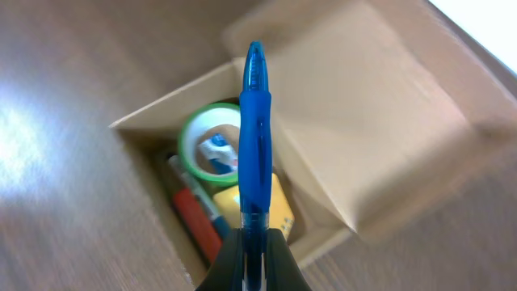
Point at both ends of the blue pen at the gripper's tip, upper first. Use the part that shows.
(257,41) and (253,290)
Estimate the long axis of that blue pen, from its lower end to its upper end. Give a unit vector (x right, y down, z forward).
x=0.02, y=-1.00, z=0.08
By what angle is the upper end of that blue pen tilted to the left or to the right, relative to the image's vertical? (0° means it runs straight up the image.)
Right by 1 deg.
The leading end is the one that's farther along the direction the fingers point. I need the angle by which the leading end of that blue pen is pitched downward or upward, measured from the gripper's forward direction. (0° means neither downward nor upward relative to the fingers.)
Up by 61 deg.
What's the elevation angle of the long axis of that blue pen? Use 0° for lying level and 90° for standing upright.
11 deg.
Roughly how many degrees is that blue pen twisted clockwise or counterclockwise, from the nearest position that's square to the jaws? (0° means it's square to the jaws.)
CW by 1 deg.
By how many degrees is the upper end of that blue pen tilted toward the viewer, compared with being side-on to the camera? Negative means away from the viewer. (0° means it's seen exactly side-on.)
-1
